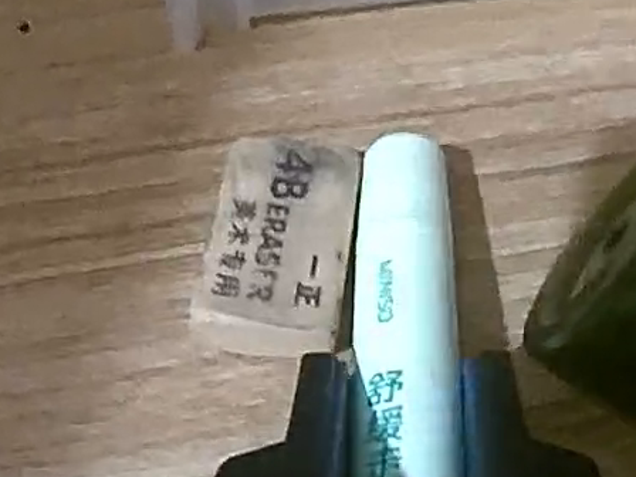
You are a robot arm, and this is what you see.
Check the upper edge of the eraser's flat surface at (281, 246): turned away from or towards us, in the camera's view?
Away
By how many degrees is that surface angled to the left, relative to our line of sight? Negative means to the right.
2
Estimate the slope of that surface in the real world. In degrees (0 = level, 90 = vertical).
3 degrees
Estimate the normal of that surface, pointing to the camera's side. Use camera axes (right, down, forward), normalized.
x=0.00, y=-0.54, z=-0.84
